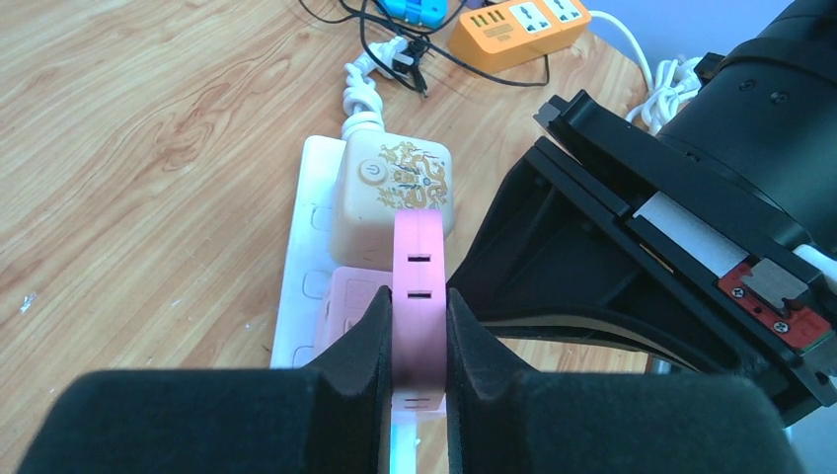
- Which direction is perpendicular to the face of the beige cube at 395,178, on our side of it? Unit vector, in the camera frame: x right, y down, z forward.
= x=0.29, y=-0.38, z=-0.88
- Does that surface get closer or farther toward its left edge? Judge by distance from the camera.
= closer
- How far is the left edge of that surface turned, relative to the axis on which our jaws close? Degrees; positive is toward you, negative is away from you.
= 18
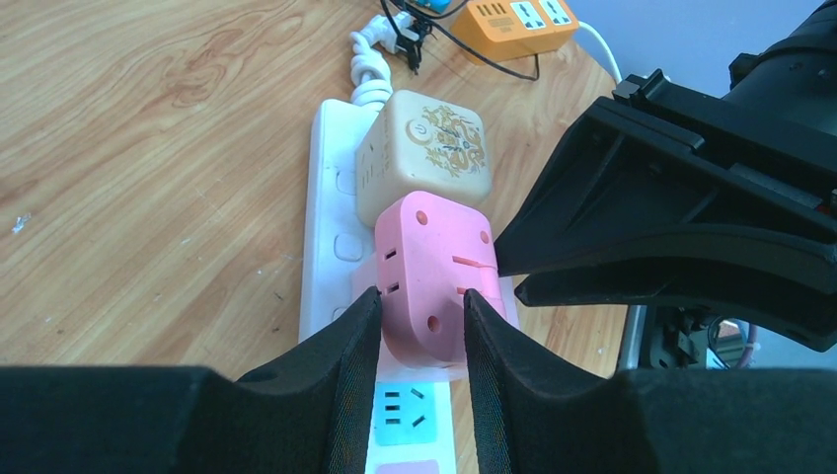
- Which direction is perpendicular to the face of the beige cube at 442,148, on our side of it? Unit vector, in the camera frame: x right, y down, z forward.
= x=0.44, y=-0.38, z=-0.81
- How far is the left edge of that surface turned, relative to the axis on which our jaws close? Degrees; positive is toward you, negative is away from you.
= 27
